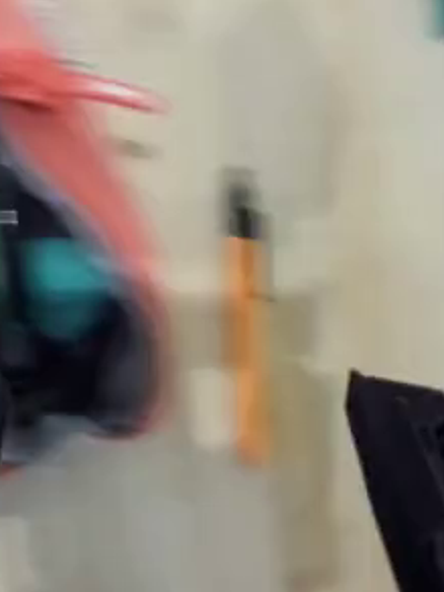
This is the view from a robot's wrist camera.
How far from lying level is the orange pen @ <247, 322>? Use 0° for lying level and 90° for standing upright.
0 degrees.
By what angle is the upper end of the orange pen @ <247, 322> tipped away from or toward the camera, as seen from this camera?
6 degrees toward.
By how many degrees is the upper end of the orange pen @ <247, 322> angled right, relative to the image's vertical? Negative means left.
-2
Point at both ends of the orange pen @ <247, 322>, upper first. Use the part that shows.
<241, 177> and <253, 465>
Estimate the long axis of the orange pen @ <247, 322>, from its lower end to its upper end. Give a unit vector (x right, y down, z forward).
(-0.05, -1.00, -0.07)
